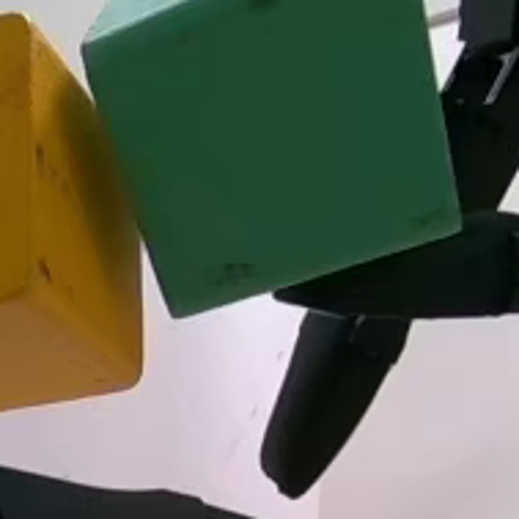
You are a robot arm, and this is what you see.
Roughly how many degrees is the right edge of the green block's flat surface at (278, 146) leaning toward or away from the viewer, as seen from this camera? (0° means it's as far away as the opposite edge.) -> Toward the viewer by 1 deg.
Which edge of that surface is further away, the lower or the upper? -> The lower edge.
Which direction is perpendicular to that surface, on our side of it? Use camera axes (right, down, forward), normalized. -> (-0.03, 0.38, -0.93)
